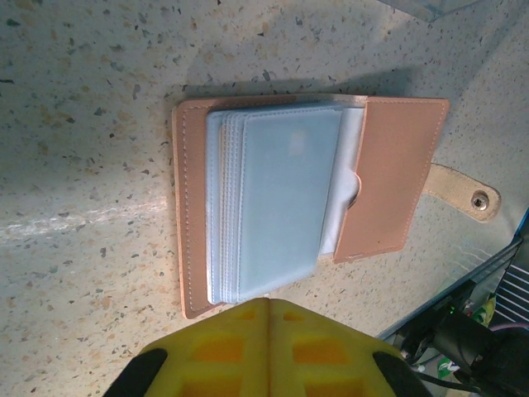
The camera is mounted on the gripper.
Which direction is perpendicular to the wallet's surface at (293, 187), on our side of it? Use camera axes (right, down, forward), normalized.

(0.54, 0.39, -0.74)

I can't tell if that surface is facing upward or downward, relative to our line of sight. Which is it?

down

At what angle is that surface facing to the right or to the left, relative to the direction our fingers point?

right by 34 degrees

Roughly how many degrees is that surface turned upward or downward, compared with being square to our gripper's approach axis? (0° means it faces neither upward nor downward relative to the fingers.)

down by 1 degree

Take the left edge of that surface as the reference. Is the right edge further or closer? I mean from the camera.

further

